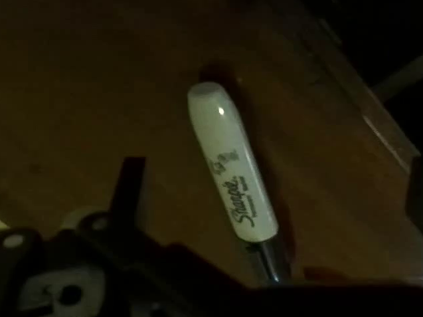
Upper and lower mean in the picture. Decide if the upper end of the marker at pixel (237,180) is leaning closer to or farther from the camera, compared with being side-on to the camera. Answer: Closer to the camera
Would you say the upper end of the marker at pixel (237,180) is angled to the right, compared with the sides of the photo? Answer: No
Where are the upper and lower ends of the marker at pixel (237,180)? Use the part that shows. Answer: (198,83) and (279,283)
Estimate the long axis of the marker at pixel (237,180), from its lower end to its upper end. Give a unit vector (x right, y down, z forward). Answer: x=-0.31, y=-0.73, z=-0.61
